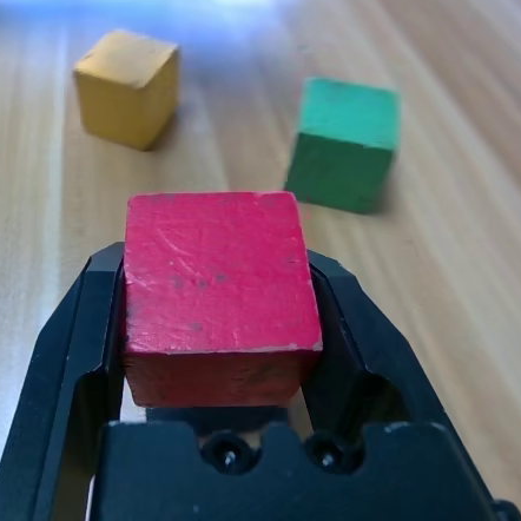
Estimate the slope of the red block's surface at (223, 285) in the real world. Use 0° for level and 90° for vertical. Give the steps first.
Normal (right, down, forward): (0.13, -0.51, -0.85)
Up: (0.12, -0.56, -0.82)
Result: 3 deg.
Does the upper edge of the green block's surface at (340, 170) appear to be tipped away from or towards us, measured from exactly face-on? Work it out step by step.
Normal (right, down, forward): (-0.21, 0.76, -0.62)
Result: Towards us.
